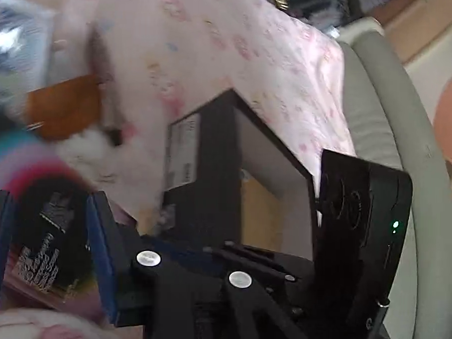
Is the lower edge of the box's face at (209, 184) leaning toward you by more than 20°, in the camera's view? yes
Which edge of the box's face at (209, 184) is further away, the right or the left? left
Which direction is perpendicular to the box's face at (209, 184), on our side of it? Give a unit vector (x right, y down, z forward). (-0.44, -0.46, -0.77)
